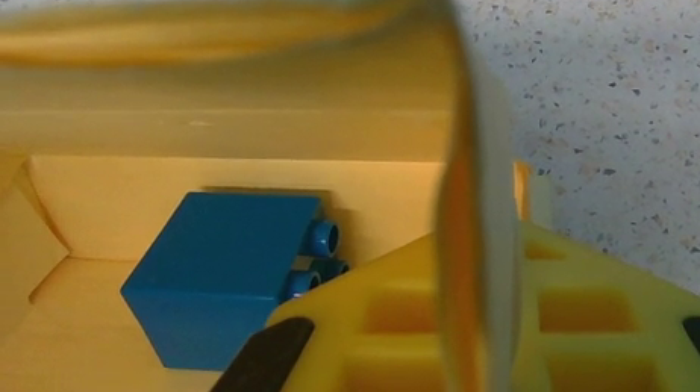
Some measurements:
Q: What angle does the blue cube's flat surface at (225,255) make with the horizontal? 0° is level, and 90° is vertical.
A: 19°
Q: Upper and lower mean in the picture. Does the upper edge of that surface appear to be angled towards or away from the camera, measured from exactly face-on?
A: Away
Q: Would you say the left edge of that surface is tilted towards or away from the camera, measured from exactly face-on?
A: Away
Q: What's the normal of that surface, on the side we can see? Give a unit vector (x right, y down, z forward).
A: [-0.18, -0.64, -0.75]
